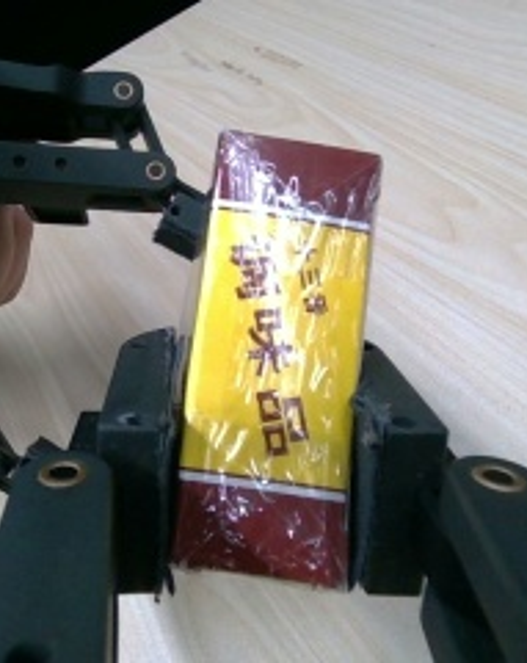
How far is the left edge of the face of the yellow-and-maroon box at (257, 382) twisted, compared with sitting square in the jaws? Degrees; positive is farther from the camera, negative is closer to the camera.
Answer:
3
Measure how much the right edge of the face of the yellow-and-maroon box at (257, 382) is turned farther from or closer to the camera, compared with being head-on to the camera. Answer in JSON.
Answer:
{"direction": "farther", "degrees": 4}
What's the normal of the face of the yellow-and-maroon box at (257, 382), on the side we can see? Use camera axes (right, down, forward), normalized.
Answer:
(0.08, -0.19, -0.98)
